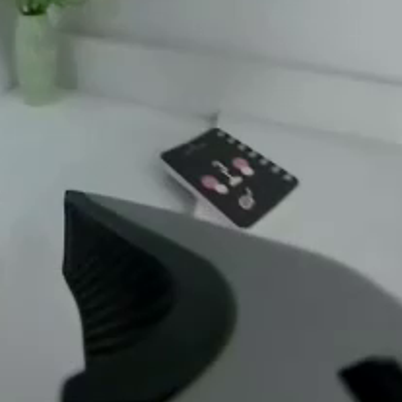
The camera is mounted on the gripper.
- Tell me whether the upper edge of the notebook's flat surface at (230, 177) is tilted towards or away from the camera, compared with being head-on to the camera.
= away from the camera
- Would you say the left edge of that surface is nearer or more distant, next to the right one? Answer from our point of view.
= nearer
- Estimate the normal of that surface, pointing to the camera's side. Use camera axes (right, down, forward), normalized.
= (0.20, -0.65, -0.73)
